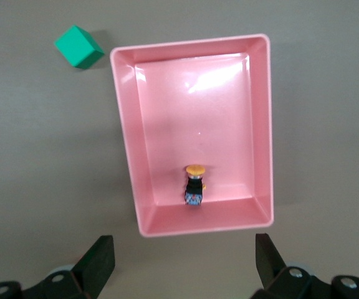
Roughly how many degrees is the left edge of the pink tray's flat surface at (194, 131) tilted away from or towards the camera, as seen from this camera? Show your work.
Normal (right, down, forward): (-0.08, 0.25, -0.96)
Result: away by 1 degree
